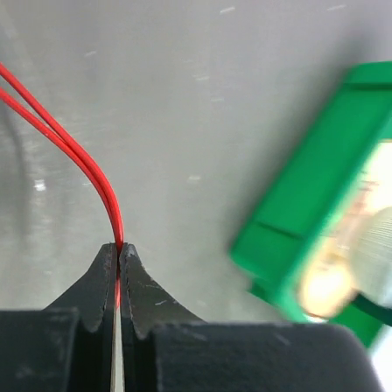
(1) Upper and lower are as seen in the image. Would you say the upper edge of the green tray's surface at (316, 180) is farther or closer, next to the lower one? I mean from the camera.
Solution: farther
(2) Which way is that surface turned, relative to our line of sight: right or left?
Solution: left
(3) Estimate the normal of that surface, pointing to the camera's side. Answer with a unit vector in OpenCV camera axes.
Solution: x=-0.55, y=-0.59, z=-0.59
